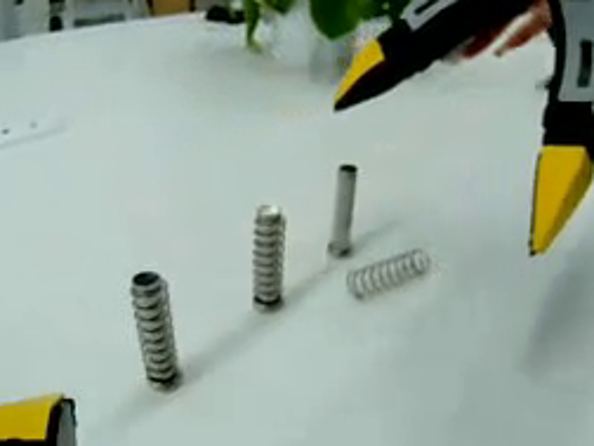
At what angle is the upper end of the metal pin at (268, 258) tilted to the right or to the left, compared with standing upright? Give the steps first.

Ends: upper (271, 206); lower (266, 310)
Axis, lower to upper (right, down, forward): [0.07, -0.85, -0.52]
Up: [0.05, -0.86, -0.51]
Result: To the right by 1°

